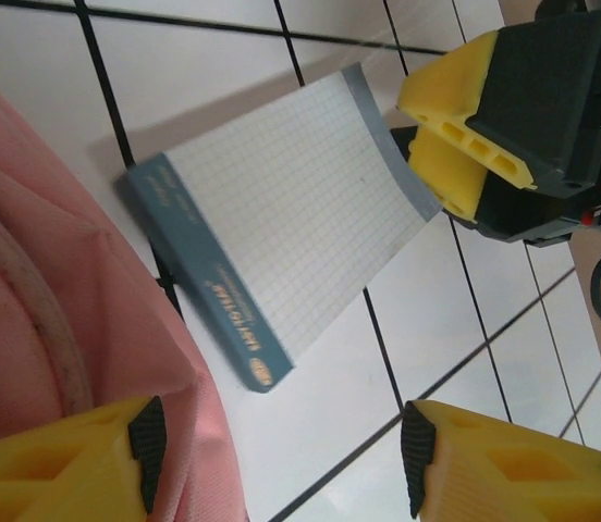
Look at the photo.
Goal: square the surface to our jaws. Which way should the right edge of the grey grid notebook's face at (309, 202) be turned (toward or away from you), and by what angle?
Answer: Turn it 36 degrees toward me.
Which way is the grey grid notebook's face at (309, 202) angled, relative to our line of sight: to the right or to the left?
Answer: Right.
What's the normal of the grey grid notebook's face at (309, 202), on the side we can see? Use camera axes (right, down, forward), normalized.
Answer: x=0.62, y=-0.13, z=-0.77
